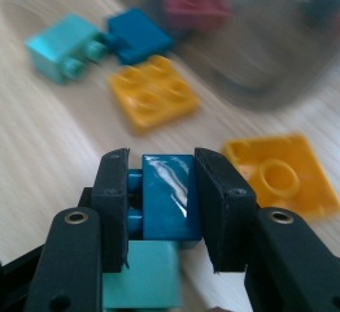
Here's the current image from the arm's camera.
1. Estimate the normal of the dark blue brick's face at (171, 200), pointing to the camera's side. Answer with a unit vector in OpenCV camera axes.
[0.20, -0.52, -0.83]
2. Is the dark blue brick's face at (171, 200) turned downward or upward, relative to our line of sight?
up
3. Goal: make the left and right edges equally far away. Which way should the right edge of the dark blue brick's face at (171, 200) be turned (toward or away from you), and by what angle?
turn it 13° toward me
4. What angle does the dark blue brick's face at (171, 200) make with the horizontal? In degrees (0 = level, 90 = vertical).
4°
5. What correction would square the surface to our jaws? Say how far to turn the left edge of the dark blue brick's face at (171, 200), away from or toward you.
turn it 6° away from me
